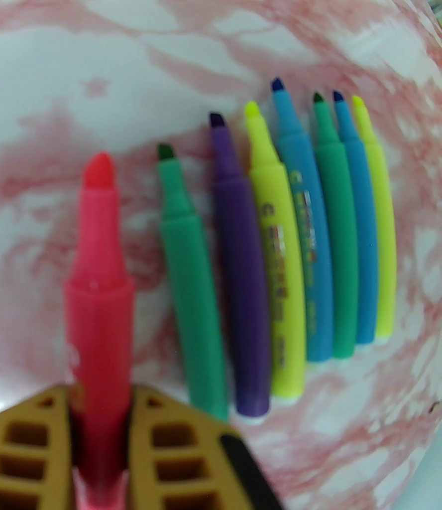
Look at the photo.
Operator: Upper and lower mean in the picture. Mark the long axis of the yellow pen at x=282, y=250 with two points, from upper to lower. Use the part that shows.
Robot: x=249, y=102 and x=288, y=400
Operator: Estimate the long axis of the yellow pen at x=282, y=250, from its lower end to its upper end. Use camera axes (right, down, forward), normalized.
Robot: [-0.16, -0.98, -0.09]
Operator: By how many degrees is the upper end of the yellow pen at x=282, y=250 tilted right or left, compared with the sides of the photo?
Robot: 7 degrees left
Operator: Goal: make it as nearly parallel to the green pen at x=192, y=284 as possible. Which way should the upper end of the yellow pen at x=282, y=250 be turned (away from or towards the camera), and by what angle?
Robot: turn it 1 degree towards the camera
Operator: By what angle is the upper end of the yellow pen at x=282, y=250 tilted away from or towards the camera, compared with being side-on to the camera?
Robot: 7 degrees towards
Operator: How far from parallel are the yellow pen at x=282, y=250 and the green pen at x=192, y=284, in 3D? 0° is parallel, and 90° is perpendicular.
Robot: 2 degrees
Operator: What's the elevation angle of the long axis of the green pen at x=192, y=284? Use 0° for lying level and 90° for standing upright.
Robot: 2 degrees
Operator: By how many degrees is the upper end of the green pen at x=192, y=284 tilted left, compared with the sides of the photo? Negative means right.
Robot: 10
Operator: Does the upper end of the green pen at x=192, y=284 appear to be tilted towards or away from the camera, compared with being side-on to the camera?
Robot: towards
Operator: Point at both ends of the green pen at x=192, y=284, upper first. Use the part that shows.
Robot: x=162, y=143 and x=211, y=423
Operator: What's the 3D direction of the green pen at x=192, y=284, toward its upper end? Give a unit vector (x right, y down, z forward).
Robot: [-0.19, -0.98, -0.10]
